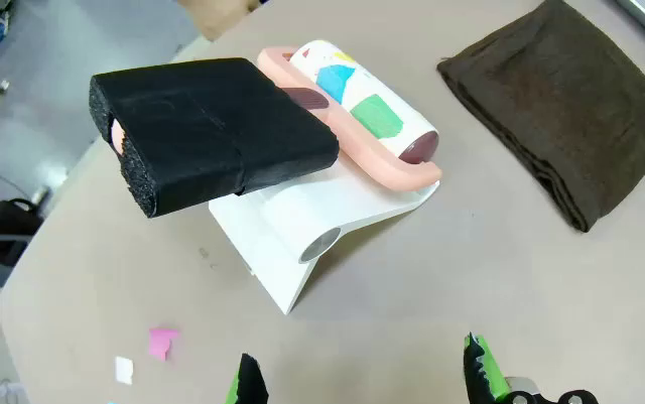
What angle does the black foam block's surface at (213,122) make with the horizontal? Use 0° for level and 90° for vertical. 46 degrees.
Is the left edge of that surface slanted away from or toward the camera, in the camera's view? Toward.
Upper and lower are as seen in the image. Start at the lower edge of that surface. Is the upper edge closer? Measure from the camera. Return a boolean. False
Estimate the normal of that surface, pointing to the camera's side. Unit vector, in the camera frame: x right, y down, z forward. [0.41, -0.64, -0.64]
